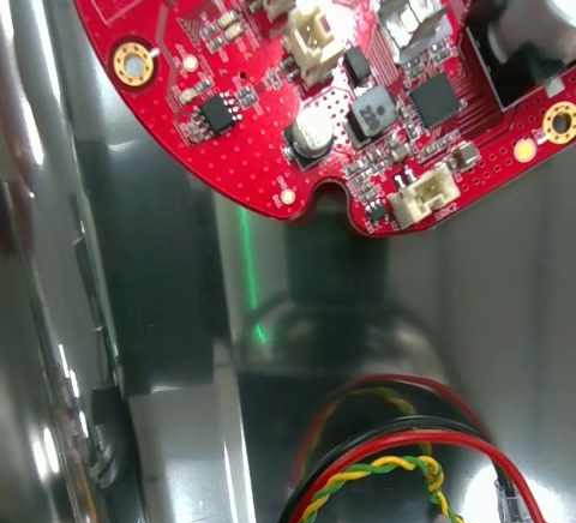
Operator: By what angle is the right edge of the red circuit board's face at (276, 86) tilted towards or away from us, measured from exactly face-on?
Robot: 0 degrees
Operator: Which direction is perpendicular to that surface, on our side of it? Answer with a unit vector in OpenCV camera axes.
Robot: [0.03, -0.02, -1.00]
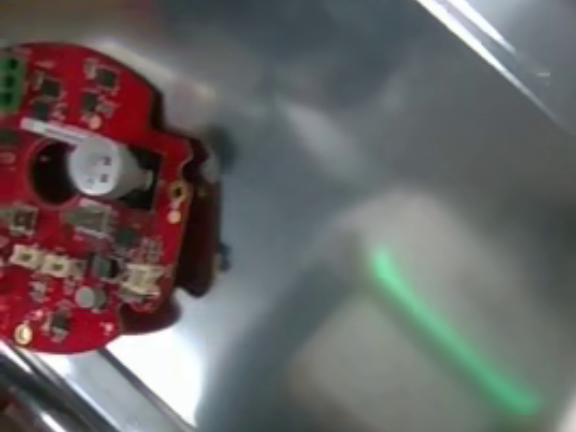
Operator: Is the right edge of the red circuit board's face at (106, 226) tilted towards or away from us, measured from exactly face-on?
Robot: towards us
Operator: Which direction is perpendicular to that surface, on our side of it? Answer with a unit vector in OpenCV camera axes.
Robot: [-0.44, -0.10, -0.89]
